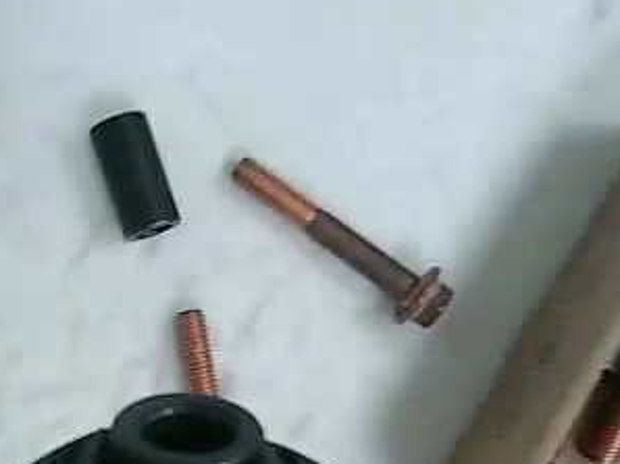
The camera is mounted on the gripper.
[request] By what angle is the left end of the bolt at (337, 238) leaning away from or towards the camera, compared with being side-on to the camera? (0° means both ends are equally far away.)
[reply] towards the camera by 2°
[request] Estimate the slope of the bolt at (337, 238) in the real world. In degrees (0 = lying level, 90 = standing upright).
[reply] 3°
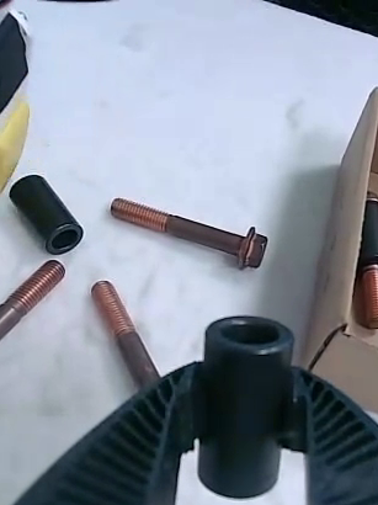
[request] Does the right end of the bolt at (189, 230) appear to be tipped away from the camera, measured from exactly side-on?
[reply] no
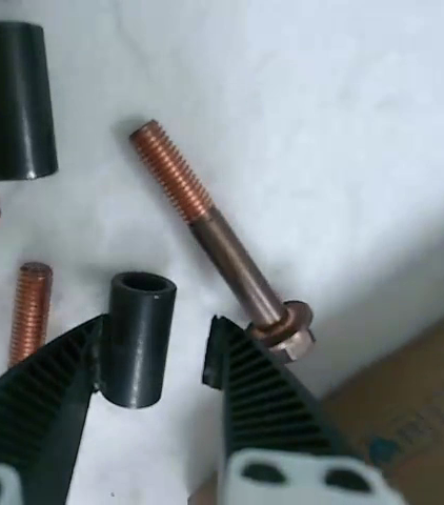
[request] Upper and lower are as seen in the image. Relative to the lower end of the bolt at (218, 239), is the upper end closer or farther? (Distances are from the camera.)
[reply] closer
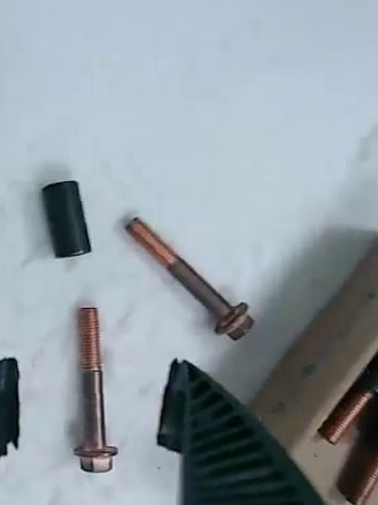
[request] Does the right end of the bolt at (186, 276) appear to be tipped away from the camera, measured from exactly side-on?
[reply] yes
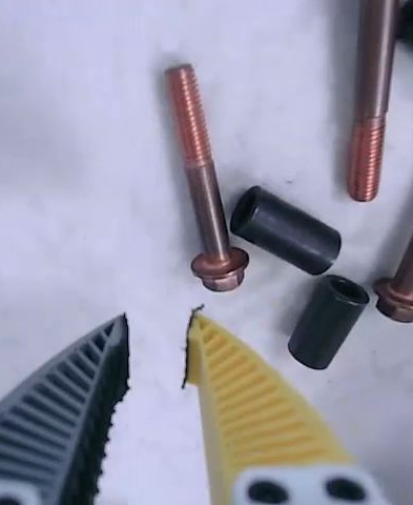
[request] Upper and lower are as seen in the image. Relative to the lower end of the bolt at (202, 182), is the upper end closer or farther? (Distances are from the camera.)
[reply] closer
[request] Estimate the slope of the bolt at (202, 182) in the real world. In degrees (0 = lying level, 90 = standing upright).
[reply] 6°
